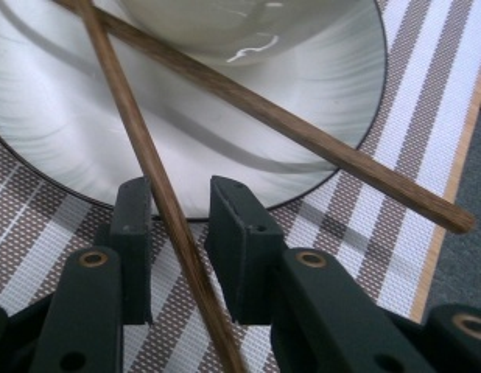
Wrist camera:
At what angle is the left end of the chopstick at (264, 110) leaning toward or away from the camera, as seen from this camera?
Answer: 4° toward the camera
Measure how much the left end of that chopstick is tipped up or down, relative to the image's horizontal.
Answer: 30° up
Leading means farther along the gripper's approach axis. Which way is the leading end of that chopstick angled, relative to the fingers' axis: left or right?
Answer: left
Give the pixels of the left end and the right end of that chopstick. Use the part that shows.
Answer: (95, 14) and (471, 228)
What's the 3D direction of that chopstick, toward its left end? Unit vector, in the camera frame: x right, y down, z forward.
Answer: x=-0.84, y=-0.53, z=-0.10
